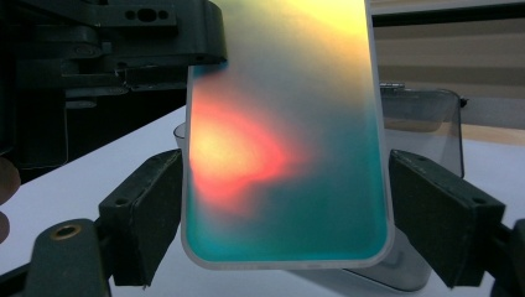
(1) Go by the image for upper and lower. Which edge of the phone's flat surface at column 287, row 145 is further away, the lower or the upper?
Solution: upper
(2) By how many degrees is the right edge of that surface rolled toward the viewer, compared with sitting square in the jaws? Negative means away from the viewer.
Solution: 3
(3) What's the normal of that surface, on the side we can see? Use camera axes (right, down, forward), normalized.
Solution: [-0.04, -0.17, -0.98]
